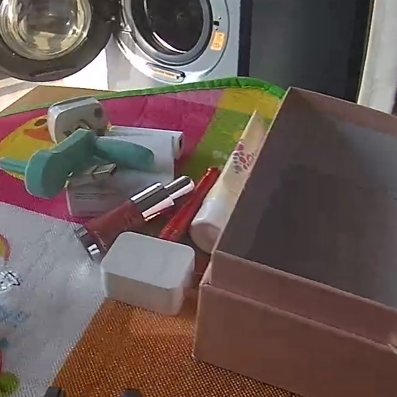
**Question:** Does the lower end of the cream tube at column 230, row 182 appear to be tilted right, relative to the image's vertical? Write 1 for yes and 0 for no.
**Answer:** 0

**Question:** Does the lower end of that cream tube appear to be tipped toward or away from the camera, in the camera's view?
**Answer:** toward the camera

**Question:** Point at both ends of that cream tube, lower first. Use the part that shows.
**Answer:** column 197, row 249 and column 261, row 114

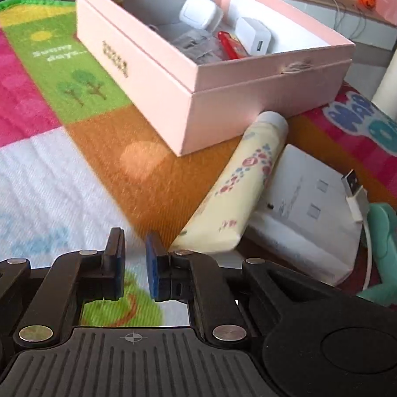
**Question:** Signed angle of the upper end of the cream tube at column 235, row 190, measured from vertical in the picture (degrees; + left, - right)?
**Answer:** -30

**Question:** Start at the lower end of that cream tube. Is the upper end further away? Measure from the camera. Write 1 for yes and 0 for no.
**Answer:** 1

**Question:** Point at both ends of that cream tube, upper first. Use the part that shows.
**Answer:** column 277, row 113 and column 189, row 264

